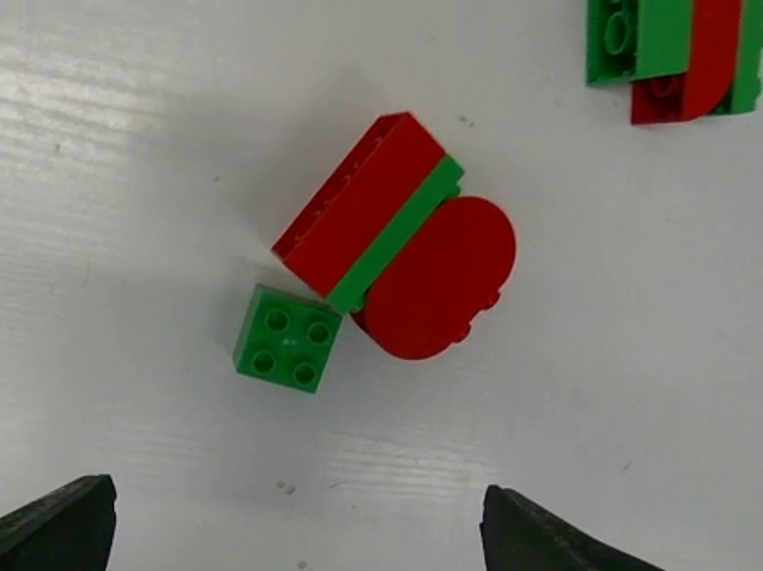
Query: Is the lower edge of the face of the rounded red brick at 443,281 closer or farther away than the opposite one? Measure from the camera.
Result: farther away
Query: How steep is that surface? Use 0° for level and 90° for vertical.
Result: 0°
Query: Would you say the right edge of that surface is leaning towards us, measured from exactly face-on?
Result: no
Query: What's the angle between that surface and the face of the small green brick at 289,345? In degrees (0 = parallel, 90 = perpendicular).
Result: 1°
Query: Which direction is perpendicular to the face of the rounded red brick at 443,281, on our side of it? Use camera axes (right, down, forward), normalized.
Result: x=0.28, y=0.19, z=-0.94
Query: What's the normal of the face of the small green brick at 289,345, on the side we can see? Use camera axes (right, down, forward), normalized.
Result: x=0.29, y=0.16, z=-0.94
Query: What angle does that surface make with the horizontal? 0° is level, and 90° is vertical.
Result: 1°
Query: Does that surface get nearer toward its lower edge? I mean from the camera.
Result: no
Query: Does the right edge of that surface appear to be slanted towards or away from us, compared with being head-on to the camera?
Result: away
